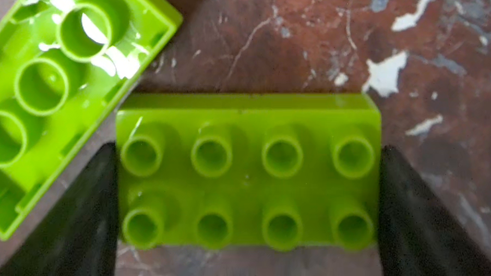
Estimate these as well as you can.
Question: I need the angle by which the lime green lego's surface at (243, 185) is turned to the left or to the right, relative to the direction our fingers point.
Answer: 4 degrees to the left

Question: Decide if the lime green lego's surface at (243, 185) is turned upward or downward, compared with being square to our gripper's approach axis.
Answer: upward

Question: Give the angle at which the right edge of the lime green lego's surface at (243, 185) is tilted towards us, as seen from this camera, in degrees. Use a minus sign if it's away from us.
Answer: 3

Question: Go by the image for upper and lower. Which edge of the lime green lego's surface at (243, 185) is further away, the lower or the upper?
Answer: the lower edge

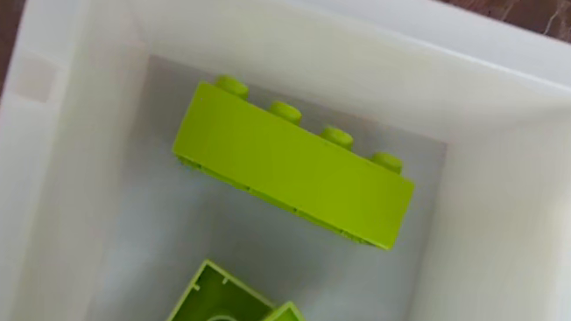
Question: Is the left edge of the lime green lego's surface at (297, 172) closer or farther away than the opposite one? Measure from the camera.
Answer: closer

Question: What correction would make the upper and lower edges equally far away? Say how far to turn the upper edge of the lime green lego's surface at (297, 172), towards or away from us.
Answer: turn it 2 degrees towards us

